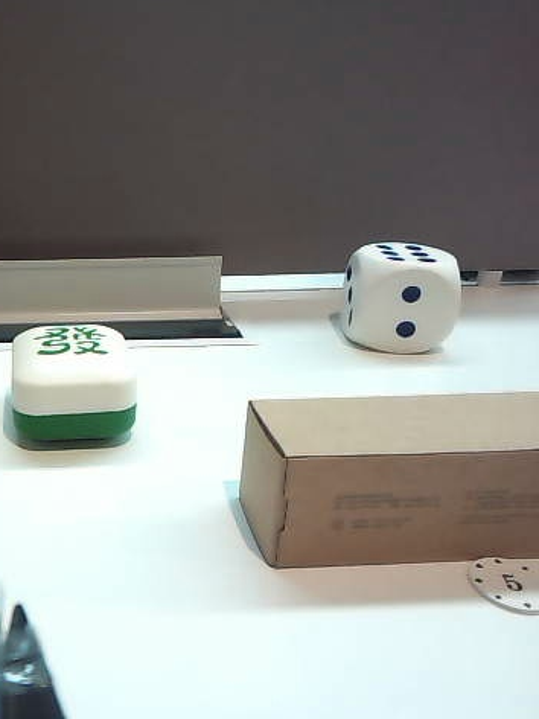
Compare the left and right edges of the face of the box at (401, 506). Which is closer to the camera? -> Left.
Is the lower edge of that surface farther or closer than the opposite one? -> Farther.
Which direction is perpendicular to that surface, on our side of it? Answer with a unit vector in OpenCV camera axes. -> x=0.31, y=0.36, z=-0.88
